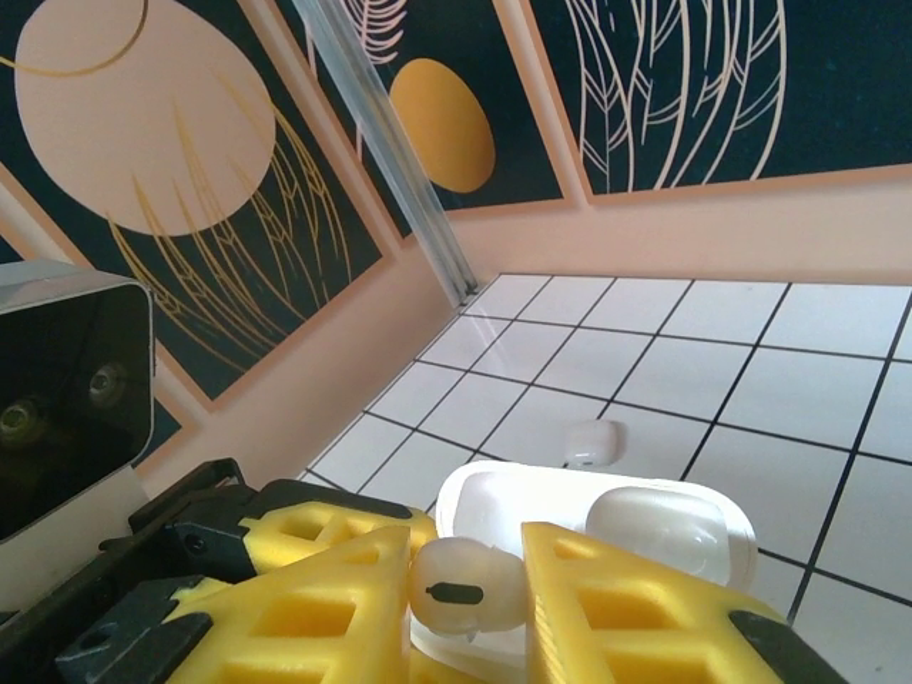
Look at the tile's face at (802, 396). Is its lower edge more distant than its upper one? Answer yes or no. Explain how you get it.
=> Normal (right, down, forward): x=-0.42, y=-0.76, z=-0.50
Result: no
